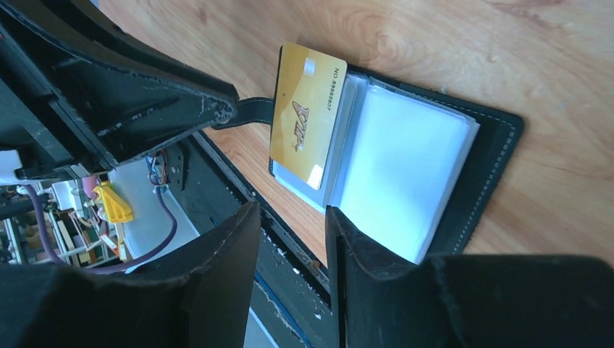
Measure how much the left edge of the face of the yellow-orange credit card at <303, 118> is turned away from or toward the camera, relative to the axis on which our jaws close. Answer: 46° away from the camera
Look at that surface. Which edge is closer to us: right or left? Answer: the right edge
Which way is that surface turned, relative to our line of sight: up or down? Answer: down
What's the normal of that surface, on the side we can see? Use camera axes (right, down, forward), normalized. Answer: x=-0.72, y=0.24, z=-0.65
